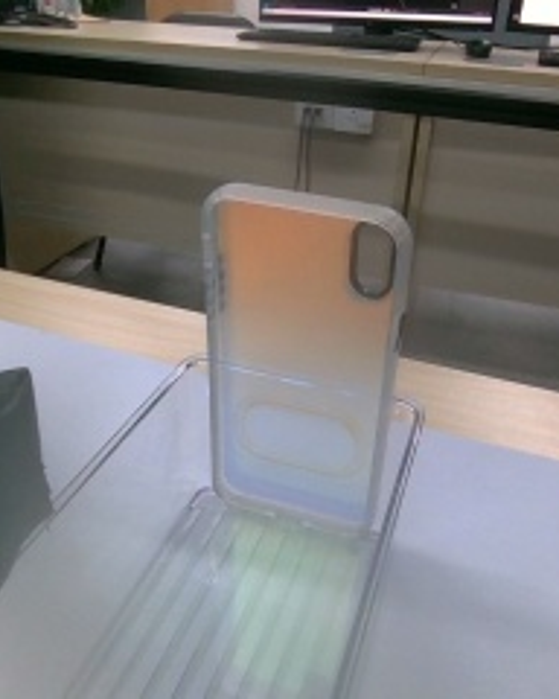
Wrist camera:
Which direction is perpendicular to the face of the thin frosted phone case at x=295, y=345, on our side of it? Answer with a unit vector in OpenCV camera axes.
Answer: (-0.30, 0.52, -0.80)
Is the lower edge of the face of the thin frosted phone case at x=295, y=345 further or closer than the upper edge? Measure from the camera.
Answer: Further.
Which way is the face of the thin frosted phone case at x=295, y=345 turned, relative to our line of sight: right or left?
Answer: Left.
